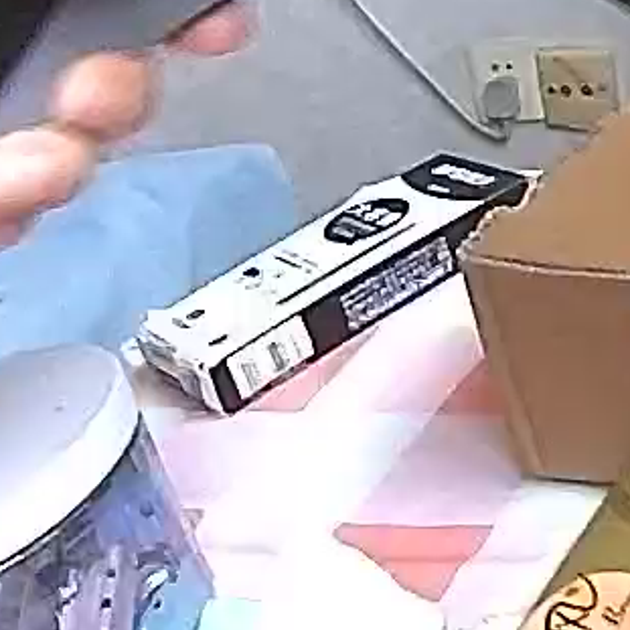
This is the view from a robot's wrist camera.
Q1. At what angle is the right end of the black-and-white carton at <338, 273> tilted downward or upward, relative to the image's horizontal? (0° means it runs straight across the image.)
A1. upward by 33 deg

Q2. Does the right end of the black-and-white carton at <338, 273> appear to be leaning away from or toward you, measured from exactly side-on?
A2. away from me

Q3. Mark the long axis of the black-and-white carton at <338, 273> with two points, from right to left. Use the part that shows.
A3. <526, 159> and <156, 395>

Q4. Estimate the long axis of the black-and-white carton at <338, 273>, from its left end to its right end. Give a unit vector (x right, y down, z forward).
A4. [0.79, -0.48, 0.38]

